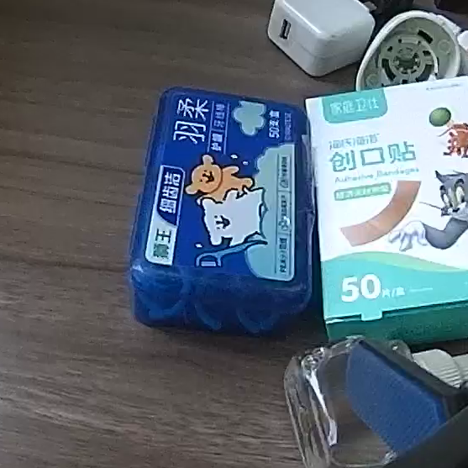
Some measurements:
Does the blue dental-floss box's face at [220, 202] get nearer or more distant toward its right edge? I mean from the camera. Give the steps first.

Normal (right, down, forward): [0.20, -0.55, -0.81]
Result: more distant

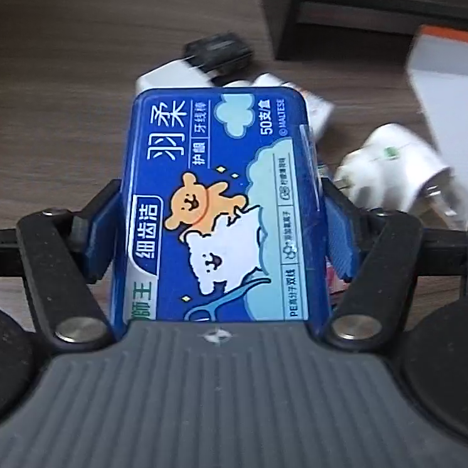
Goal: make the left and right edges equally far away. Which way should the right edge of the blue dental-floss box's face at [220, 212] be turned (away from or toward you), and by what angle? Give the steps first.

Normal (right, down, forward): [-0.01, -0.33, -0.94]
Result: turn it 2 deg away from me

